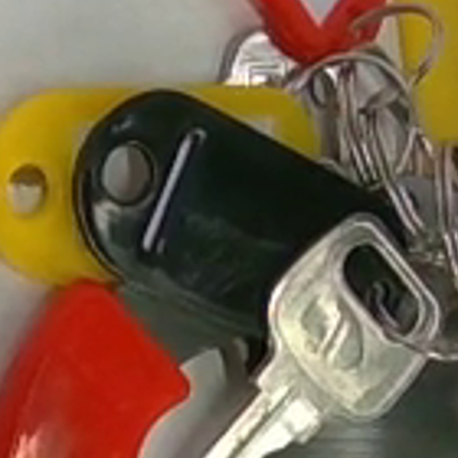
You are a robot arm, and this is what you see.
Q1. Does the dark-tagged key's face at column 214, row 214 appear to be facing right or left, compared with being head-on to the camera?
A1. Right.

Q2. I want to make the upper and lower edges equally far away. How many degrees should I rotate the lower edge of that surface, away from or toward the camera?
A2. Turn it toward the camera by 1 degree.

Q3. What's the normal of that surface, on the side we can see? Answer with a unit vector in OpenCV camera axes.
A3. x=0.50, y=0.02, z=-0.87

